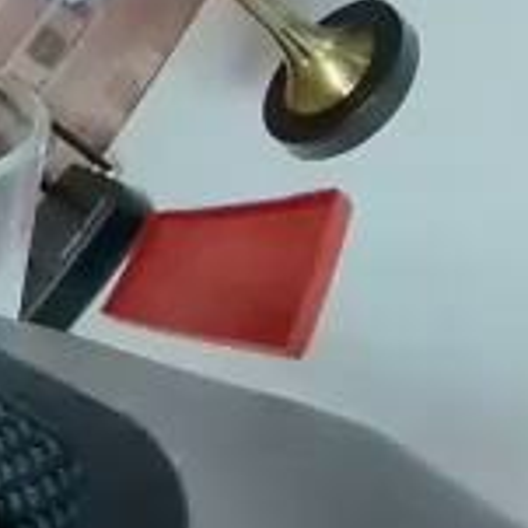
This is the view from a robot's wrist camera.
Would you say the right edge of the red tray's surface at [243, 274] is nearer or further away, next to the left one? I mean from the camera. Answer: Nearer
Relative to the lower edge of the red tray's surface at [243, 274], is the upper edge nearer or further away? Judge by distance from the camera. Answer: Further away
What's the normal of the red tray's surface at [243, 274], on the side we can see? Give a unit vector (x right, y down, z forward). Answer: [-0.62, -0.46, -0.64]
